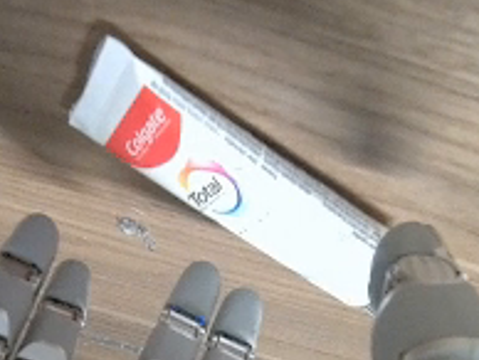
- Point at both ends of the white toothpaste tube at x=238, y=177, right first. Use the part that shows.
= x=386, y=275 and x=85, y=76
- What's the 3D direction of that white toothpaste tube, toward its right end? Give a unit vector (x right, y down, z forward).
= x=0.81, y=0.49, z=0.31
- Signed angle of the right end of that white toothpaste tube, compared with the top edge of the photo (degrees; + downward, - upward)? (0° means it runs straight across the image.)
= 34
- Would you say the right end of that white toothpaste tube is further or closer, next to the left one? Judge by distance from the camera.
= Further
